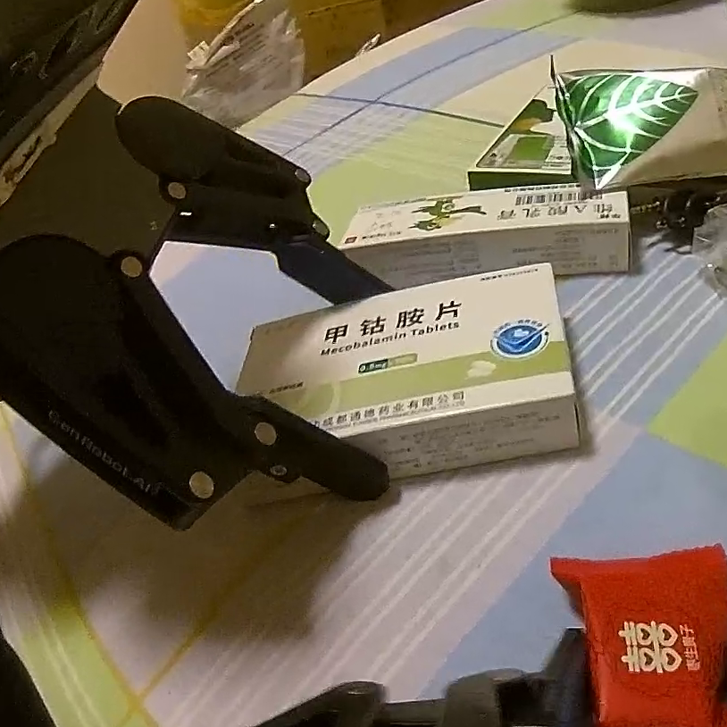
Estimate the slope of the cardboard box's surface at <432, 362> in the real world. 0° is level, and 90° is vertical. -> 1°
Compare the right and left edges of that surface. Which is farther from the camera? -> the left edge
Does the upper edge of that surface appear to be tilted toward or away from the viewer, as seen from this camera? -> away from the viewer
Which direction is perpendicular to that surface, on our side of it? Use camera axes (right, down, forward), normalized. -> [-0.33, -0.70, -0.63]
